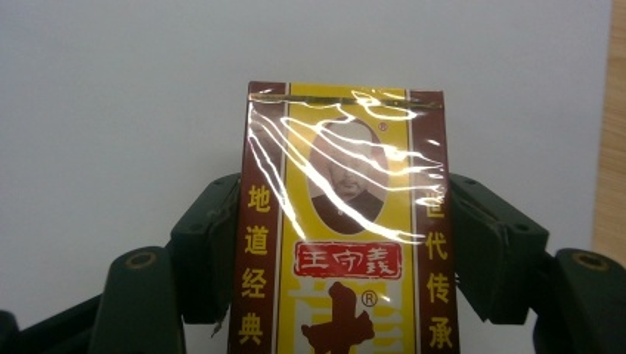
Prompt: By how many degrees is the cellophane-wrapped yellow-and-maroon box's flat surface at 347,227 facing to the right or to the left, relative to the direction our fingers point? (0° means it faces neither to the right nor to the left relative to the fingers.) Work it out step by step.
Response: Normal (right, down, forward): (0.01, -0.25, -0.97)
Fingers: (-0.01, -0.31, 0.95)
Result: 0°

